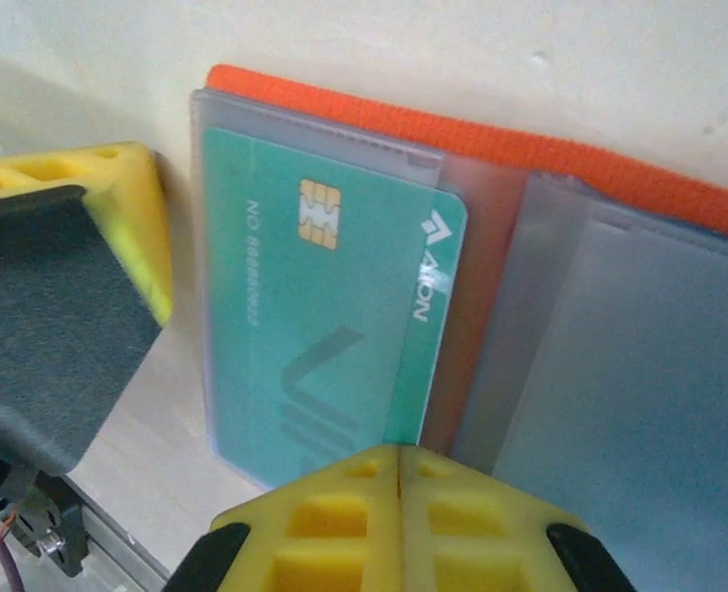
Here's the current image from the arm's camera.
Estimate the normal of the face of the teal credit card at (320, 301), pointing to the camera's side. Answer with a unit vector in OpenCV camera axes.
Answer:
x=-0.53, y=0.33, z=-0.78
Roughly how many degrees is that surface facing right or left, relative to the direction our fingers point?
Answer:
29° left
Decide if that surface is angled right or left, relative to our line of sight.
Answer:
left
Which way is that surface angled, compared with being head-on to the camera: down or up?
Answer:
down
